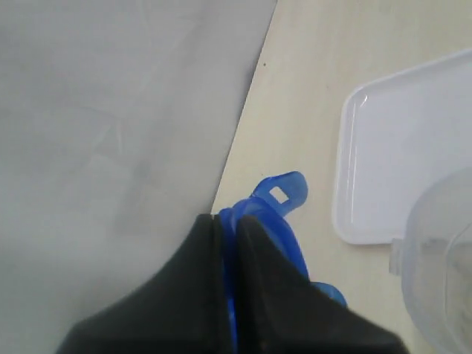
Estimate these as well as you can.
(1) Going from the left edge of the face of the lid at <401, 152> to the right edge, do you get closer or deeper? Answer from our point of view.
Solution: closer
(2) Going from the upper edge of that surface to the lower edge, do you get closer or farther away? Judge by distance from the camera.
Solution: closer
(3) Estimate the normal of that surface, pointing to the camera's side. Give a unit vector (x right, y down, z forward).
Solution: (-0.68, -0.43, -0.60)
